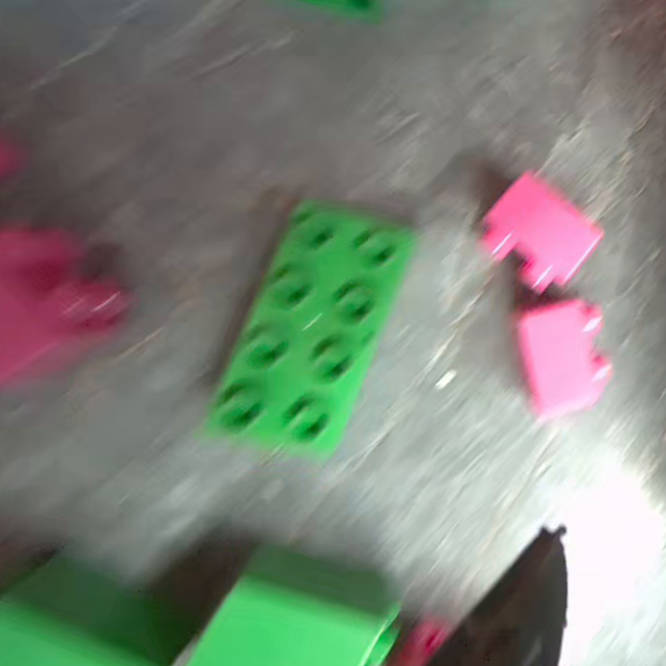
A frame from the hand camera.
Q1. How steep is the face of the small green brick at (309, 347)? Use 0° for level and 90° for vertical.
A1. 1°

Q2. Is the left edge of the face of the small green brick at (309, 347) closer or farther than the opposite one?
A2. farther

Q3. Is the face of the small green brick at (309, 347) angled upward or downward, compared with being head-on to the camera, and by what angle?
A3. 6° down

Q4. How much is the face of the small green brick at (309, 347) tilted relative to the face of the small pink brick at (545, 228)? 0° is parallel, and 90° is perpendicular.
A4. 0°

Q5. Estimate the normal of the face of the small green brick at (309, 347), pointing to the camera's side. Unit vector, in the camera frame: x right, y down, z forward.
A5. (-0.15, 0.08, -0.98)

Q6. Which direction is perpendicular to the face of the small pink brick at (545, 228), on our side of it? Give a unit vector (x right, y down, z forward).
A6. (-0.15, 0.08, -0.99)

